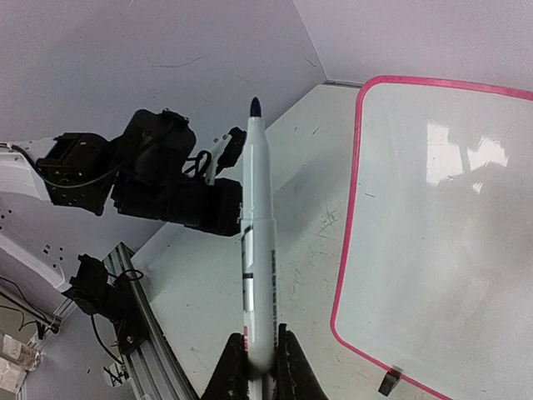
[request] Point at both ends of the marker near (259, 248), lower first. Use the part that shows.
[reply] (262, 399) and (256, 97)
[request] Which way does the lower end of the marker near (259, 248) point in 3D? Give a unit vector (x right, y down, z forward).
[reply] [0.02, 0.99, -0.12]
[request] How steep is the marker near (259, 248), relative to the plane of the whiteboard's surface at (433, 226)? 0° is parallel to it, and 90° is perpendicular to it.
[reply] 16°
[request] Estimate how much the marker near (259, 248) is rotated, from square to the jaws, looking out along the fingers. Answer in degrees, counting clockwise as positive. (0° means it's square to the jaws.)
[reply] -1
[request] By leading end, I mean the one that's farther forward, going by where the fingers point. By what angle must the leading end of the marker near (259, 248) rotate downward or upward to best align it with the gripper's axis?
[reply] turn it downward by 56°
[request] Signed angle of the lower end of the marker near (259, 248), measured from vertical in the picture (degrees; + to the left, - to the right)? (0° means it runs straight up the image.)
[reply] -1
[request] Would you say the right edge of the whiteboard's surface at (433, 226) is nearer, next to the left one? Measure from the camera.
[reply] yep
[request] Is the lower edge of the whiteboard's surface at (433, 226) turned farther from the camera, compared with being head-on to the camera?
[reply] yep
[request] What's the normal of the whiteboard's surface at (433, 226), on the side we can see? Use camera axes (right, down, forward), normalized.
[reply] [-0.74, 0.22, -0.64]
